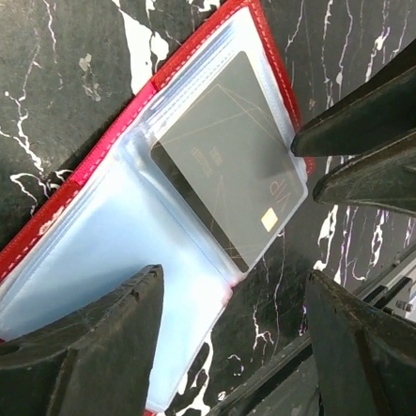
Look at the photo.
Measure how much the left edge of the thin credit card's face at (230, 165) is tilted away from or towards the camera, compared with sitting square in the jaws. 46 degrees towards.
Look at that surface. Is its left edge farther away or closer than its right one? Closer.
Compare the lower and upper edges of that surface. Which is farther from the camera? Lower.
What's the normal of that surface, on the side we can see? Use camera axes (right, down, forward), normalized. (0.67, 0.29, -0.68)
